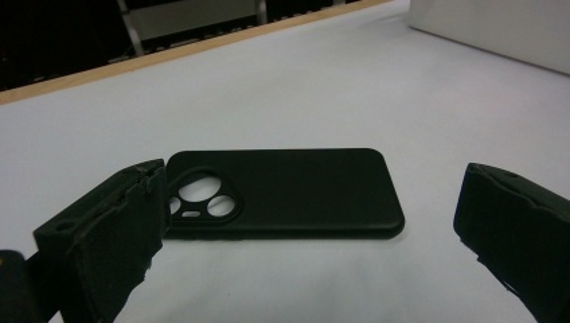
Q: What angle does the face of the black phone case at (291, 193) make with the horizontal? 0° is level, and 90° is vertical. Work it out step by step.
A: Normal (right, down, forward): [-0.03, -0.74, -0.67]
Up: [-0.04, -0.74, -0.67]
Result: 0 degrees
